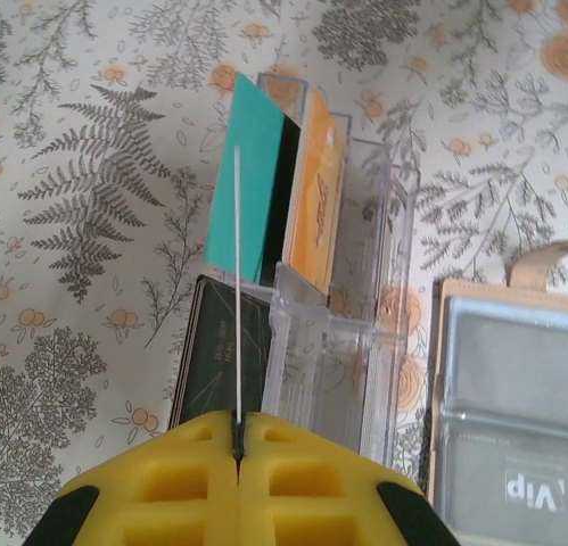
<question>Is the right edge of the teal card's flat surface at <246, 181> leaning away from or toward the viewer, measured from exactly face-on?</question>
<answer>Away from the viewer.</answer>
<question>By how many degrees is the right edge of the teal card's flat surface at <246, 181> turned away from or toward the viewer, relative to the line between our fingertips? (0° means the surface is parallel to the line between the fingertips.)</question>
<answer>Away from the viewer by 48°.</answer>
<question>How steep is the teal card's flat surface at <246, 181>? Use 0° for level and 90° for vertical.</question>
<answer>51°.</answer>
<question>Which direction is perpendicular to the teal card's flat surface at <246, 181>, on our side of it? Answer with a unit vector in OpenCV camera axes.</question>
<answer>(0.81, -0.03, -0.59)</answer>
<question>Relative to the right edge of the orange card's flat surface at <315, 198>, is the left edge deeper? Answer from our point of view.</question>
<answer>No.</answer>
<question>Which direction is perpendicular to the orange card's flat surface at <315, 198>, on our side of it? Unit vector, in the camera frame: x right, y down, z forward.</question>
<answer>(0.91, 0.03, -0.42)</answer>
